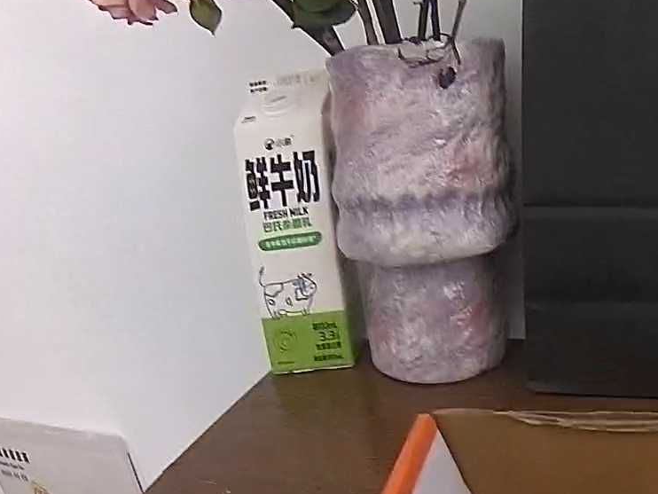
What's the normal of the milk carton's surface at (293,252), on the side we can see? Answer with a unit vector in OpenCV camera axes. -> (-0.23, 0.23, -0.95)
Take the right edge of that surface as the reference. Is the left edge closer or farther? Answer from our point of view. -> Farther.
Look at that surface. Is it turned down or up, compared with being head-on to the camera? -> Down.
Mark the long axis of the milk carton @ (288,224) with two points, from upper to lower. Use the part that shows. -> (273,76) and (314,372)
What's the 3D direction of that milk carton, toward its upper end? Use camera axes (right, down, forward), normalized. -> (-0.15, -0.97, -0.19)
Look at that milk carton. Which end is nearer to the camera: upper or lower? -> The upper end.
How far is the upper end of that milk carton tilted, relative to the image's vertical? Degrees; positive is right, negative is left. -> -8
